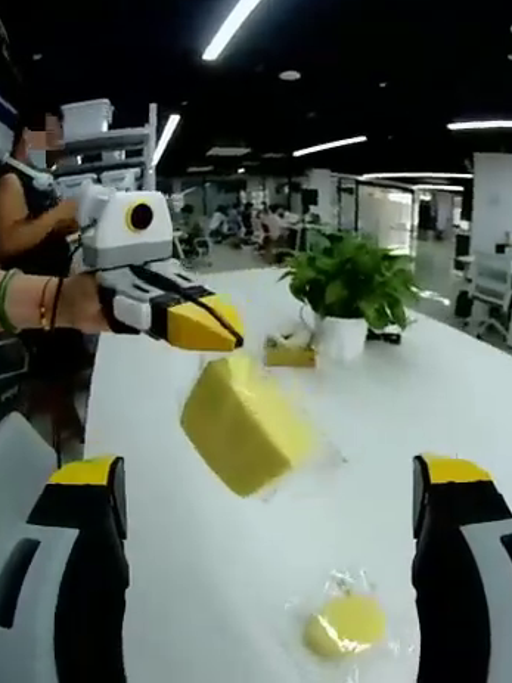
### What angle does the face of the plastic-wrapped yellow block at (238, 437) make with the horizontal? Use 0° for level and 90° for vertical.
74 degrees

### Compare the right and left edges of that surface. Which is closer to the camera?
right

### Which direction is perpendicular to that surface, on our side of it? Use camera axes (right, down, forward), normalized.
x=-0.60, y=0.06, z=-0.80

